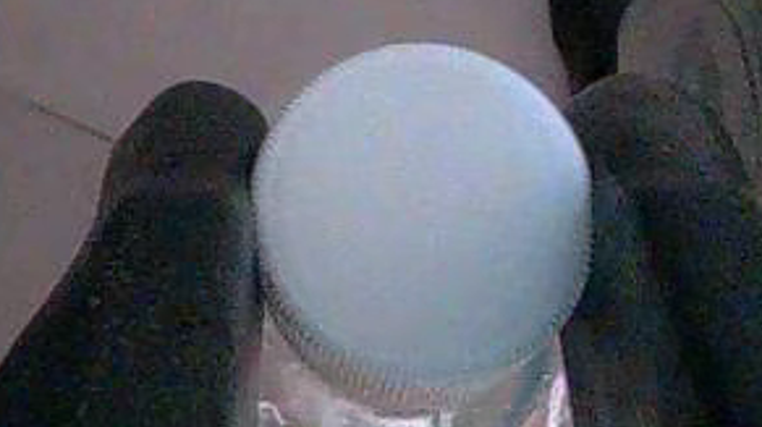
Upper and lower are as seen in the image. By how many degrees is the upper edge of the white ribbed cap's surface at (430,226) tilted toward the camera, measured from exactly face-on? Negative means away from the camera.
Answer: -12
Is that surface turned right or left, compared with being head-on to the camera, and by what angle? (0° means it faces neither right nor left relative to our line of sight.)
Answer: Right by 5°
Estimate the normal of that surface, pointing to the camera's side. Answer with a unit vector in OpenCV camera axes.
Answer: (0.04, -0.23, -0.97)
